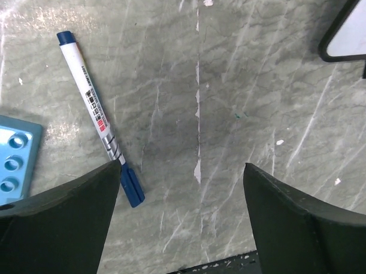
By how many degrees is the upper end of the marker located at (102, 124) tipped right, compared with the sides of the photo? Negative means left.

-25

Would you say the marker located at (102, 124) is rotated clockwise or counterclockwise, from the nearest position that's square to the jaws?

Counterclockwise

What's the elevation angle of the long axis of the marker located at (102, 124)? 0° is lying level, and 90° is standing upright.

2 deg

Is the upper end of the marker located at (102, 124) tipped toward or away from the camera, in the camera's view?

Toward the camera

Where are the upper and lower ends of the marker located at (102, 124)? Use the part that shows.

(59, 32) and (140, 204)

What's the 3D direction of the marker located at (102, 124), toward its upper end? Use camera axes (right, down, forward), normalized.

[-0.31, -0.89, -0.35]

